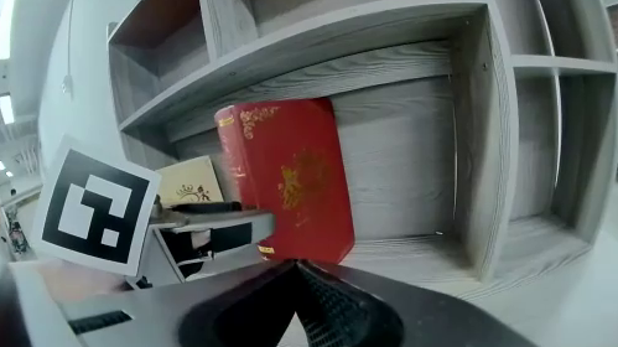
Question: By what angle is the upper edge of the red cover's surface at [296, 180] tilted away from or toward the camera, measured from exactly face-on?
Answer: Toward by 3°.

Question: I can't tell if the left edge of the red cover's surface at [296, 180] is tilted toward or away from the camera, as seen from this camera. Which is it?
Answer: Toward.

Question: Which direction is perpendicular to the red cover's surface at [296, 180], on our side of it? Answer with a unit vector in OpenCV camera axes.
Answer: (0.74, 0.01, -0.68)

